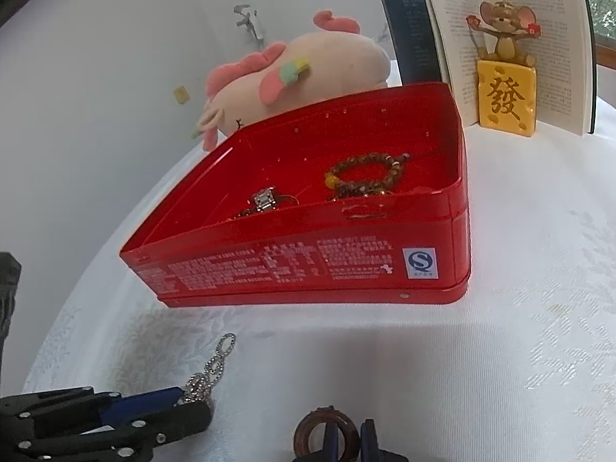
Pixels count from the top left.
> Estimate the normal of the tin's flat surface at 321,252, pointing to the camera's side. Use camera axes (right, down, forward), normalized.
(-0.31, 0.62, -0.72)
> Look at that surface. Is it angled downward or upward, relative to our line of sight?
Downward
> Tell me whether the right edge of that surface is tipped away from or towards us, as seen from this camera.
Towards us
